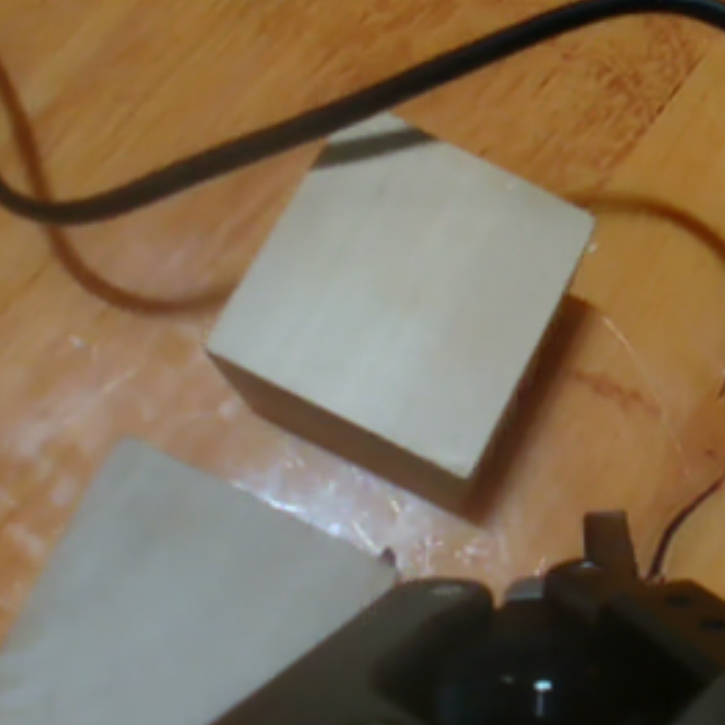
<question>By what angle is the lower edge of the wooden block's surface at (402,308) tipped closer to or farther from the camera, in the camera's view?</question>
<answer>Closer to the camera by 13°.</answer>
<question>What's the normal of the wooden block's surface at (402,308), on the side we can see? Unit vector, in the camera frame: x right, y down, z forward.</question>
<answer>(-0.04, -0.19, -0.98)</answer>
